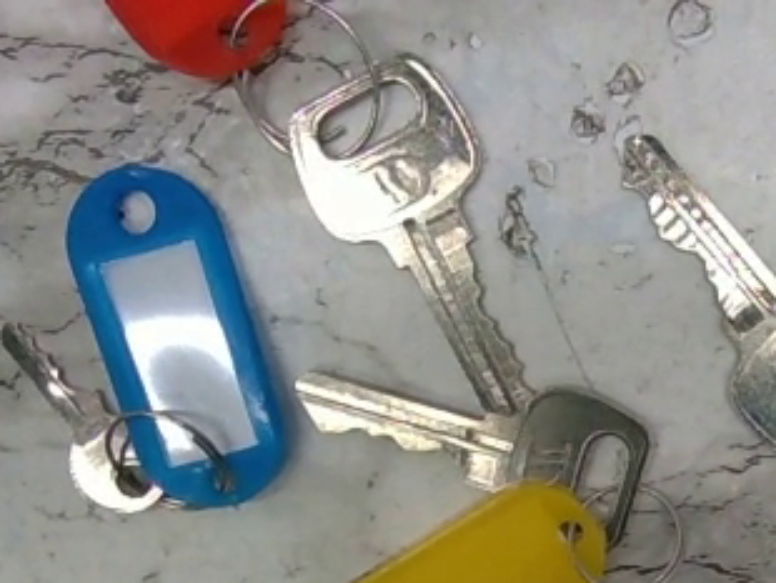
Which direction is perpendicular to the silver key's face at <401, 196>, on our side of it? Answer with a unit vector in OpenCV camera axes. (-0.23, 0.00, -0.97)
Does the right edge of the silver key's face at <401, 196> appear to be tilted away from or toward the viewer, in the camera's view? toward
